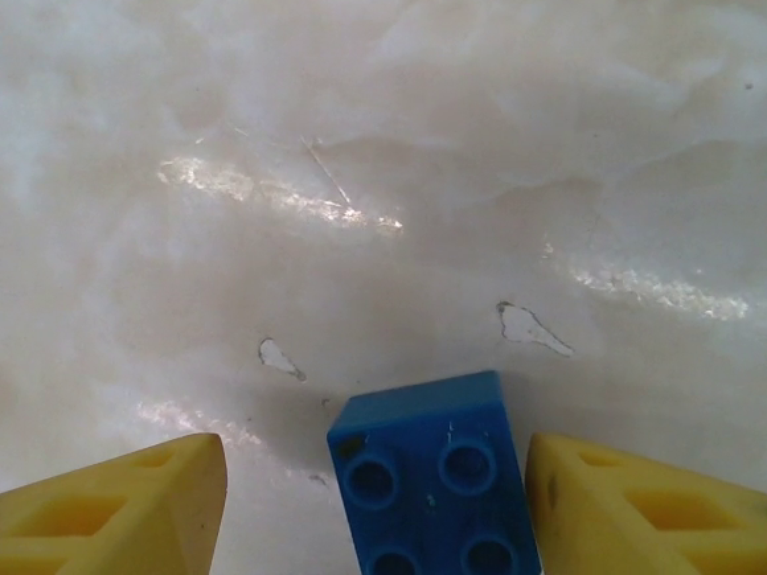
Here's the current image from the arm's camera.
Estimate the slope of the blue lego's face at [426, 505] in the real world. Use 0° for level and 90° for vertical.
4 deg.
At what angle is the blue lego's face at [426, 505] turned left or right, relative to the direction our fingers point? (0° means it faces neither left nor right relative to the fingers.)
10 deg left.
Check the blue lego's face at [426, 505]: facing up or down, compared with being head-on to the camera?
Down.
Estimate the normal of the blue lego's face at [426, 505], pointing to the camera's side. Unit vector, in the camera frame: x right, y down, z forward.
x=-0.14, y=0.07, z=-0.99
